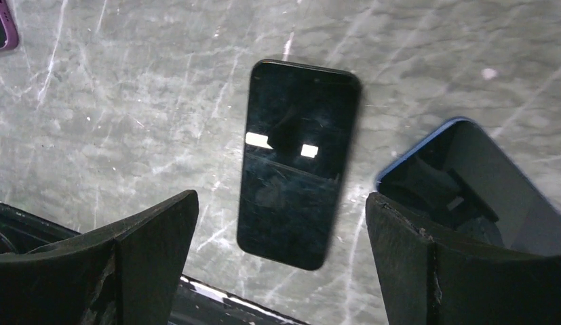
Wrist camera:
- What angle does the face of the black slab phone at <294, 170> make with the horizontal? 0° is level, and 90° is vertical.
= 1°
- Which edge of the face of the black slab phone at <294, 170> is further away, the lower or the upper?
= lower
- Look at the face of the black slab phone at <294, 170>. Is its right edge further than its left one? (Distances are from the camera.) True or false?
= false
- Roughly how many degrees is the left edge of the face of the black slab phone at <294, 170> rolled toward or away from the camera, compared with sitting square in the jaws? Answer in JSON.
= {"direction": "away", "degrees": 12}
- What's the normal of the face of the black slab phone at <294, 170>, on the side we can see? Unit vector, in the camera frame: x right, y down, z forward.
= [-0.26, 0.32, -0.91]
